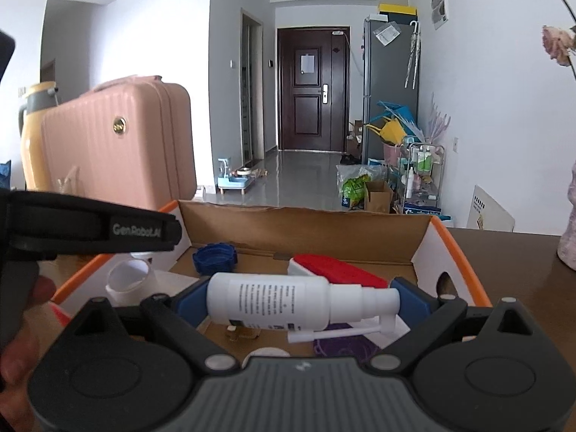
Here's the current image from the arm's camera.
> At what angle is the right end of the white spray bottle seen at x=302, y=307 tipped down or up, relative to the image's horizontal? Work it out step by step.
Ends: right x=398, y=314; left x=207, y=293
Result: 6 deg down
